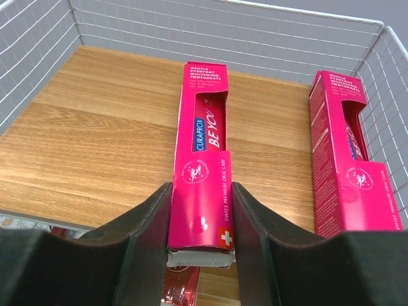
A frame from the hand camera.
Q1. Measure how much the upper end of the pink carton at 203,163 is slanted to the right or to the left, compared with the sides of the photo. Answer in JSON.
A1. {"direction": "left", "degrees": 1}

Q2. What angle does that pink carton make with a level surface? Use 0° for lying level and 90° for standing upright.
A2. 8 degrees

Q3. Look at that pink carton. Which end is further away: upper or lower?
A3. The upper end

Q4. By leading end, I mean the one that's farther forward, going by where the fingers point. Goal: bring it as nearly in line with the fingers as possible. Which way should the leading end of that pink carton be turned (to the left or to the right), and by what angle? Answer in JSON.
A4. {"turn": "right", "degrees": 1}

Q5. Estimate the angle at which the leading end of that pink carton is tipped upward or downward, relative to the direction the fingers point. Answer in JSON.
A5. {"direction": "down", "degrees": 4}

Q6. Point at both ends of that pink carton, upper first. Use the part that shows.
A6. 201,62 and 204,266

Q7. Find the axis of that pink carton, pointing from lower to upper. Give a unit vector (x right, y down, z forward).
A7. (-0.01, -0.71, 0.70)

